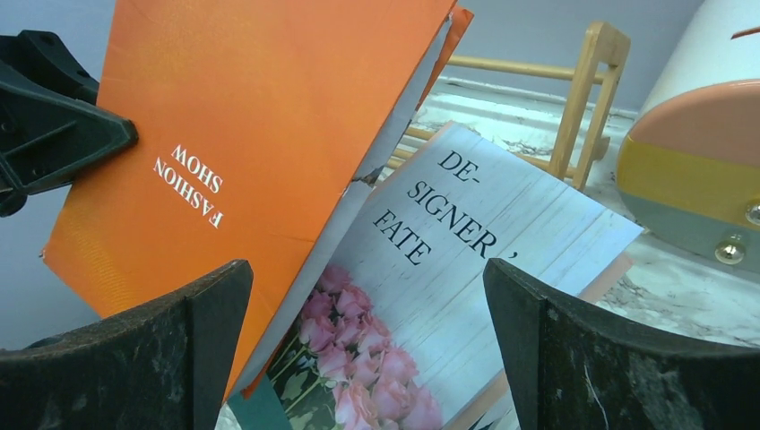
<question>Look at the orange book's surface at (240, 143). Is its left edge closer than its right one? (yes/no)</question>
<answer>No.</answer>
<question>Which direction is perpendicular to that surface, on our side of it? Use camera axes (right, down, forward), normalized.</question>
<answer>(-0.39, 0.11, -0.91)</answer>
